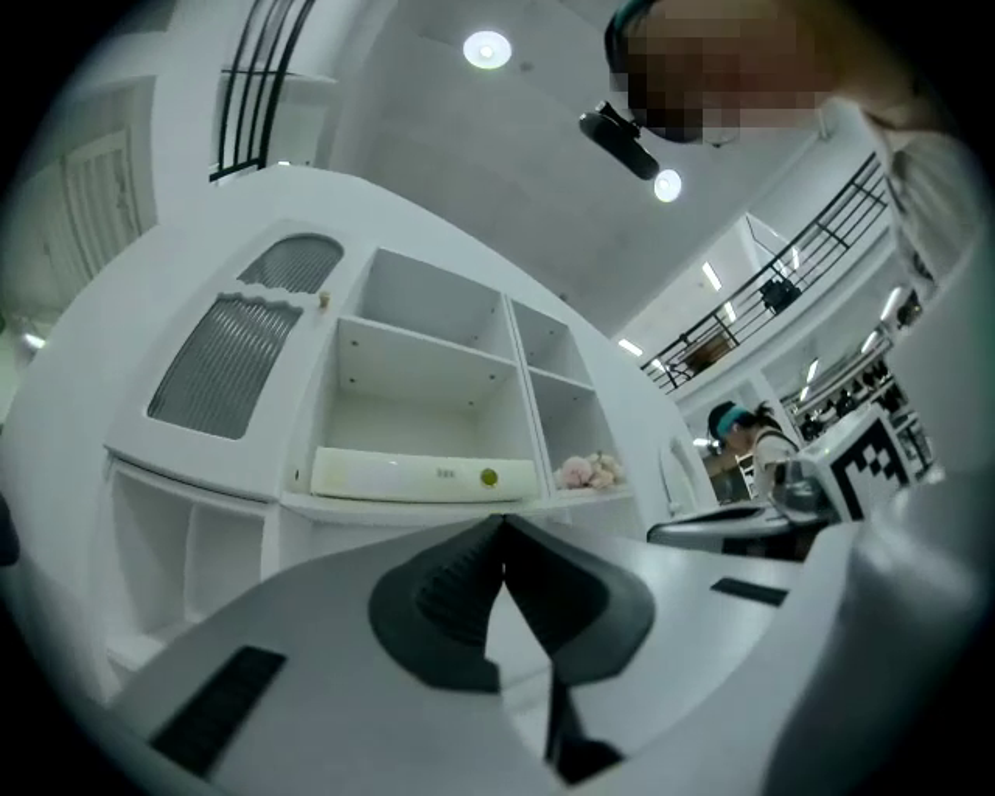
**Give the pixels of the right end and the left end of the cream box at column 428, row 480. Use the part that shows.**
column 538, row 482 and column 311, row 468

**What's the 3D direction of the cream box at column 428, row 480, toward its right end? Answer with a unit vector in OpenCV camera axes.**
[0.89, 0.17, 0.42]

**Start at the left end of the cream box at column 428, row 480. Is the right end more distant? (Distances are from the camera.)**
Yep.

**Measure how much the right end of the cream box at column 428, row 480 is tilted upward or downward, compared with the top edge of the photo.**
3° down.

